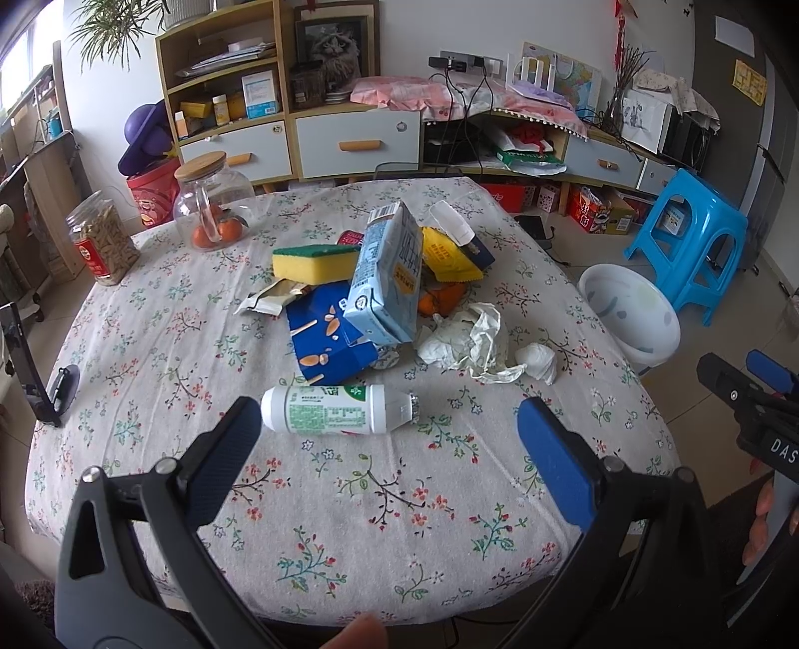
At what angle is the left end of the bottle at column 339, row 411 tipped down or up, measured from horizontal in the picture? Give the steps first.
Ends: left column 261, row 409; right column 418, row 408
Result: 0°.
